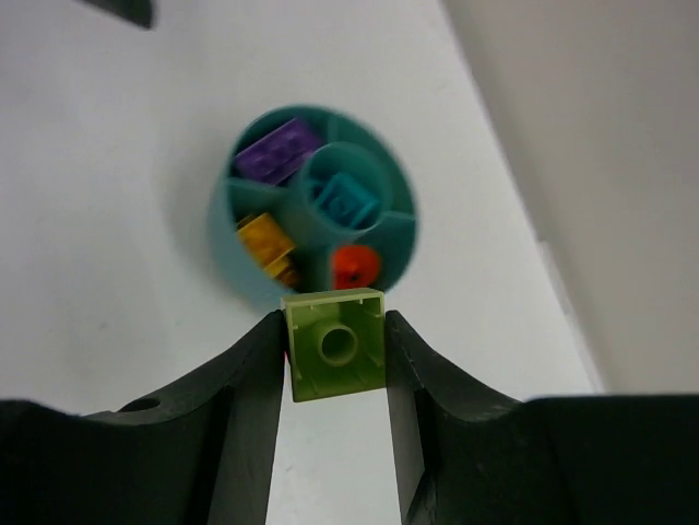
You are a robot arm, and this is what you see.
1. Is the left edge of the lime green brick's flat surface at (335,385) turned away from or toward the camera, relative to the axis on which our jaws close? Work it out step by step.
Normal (right, down, forward): (0.23, 0.06, -0.97)
Line between the fingertips: (1.00, -0.01, -0.01)
Result: Toward the camera
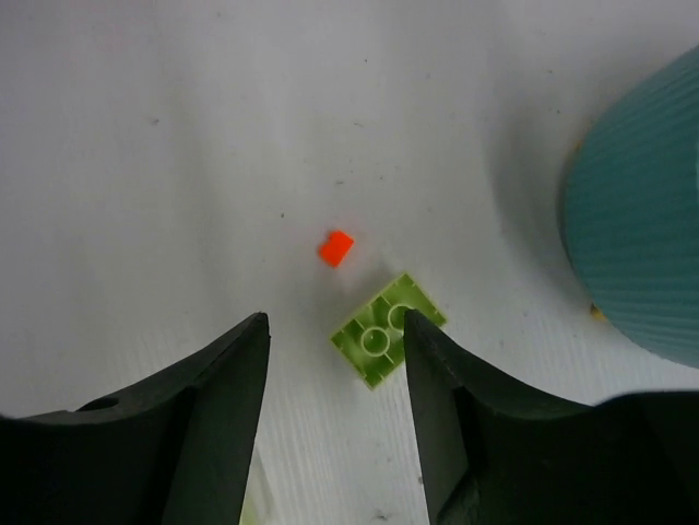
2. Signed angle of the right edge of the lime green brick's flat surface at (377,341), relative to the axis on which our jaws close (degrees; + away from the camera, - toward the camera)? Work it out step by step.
Normal (right, down, forward): (0.08, -0.13, -0.99)
Line between the fingertips: (1.00, -0.01, -0.01)
Result: 5
